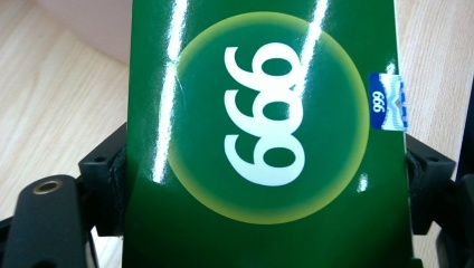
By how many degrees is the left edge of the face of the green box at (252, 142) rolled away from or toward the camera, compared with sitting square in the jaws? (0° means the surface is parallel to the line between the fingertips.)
0°
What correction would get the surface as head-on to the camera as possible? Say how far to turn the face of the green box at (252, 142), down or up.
turn it down by 3°
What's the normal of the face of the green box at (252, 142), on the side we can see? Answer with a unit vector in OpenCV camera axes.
x=-0.01, y=-0.08, z=-1.00
